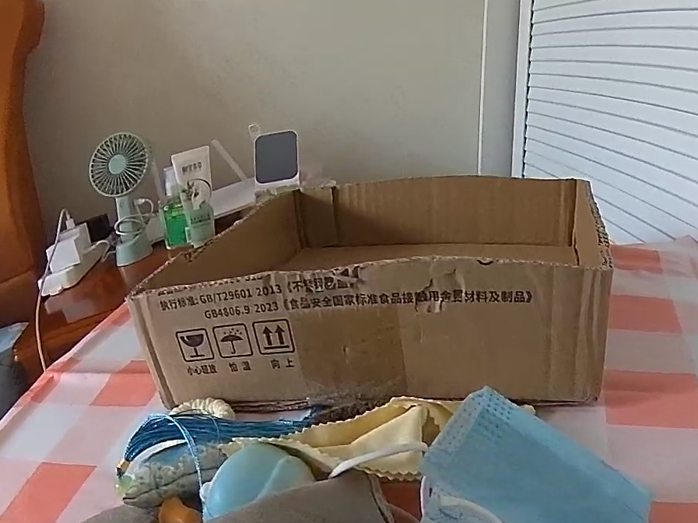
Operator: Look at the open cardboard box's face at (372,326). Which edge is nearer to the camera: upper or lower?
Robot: Upper.
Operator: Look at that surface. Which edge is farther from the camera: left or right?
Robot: Left.
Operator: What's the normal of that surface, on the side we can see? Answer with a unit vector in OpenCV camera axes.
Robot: [-0.26, 0.34, -0.90]
